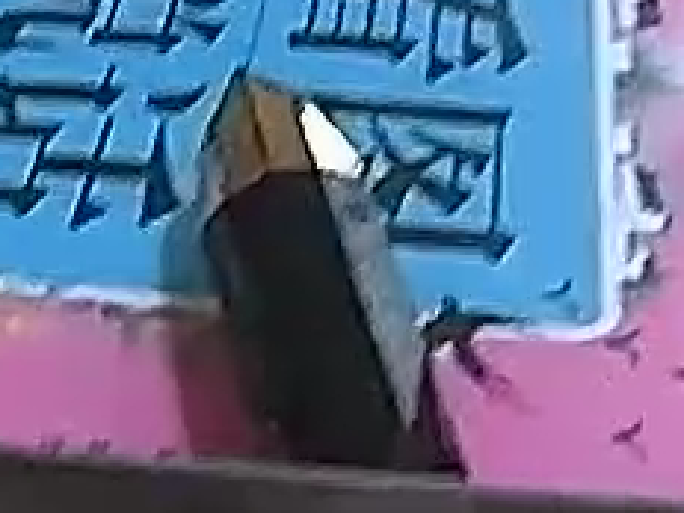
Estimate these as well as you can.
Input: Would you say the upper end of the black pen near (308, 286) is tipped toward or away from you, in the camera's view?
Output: away
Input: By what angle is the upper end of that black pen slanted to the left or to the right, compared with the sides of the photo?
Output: 16° left
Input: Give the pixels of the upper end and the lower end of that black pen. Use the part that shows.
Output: (245, 78) and (368, 496)
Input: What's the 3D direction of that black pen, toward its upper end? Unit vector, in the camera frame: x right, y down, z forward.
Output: x=-0.21, y=-0.66, z=0.72
